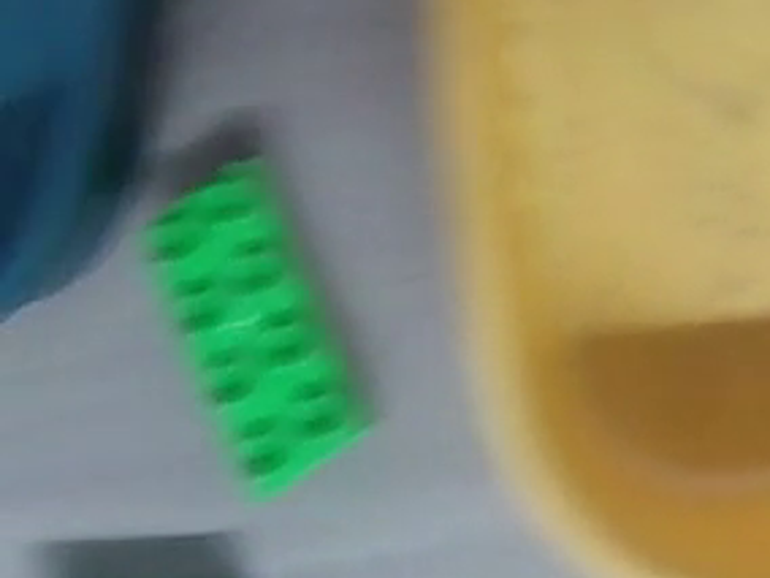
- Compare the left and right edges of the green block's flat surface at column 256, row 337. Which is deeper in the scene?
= left
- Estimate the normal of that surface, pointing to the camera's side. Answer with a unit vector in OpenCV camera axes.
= [-0.09, -0.06, -0.99]
